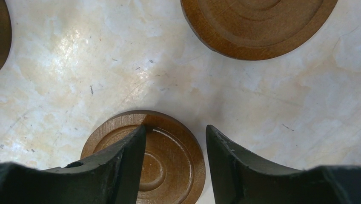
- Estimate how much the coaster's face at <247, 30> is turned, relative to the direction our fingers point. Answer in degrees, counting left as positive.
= 1
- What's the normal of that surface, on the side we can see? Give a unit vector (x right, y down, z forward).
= (0.00, 0.18, -0.98)
